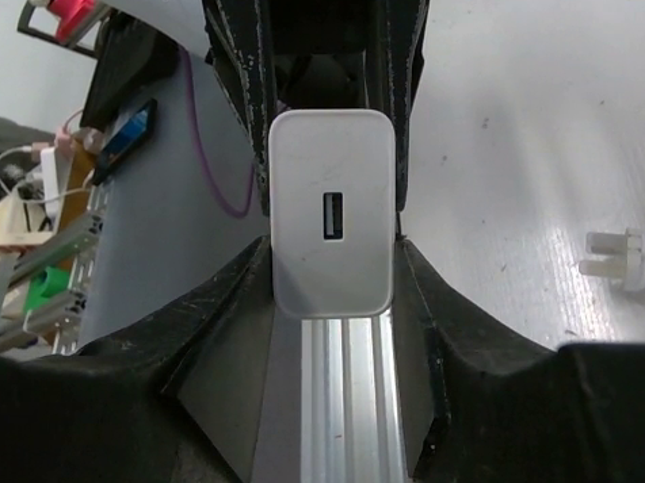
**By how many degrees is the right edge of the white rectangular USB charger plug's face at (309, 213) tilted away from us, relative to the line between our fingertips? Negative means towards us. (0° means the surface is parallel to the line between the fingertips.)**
3

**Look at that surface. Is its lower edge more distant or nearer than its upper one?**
More distant

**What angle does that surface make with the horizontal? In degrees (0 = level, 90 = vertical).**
54°

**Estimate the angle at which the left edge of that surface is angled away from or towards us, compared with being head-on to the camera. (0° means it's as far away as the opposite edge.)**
Away from us by 2°

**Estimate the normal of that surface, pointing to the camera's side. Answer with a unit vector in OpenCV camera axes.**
x=-0.01, y=0.24, z=-0.97

